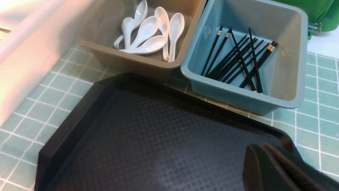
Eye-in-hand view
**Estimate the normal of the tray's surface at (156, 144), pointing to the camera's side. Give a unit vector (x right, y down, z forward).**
[0.03, -0.57, -0.82]

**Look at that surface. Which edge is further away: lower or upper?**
upper

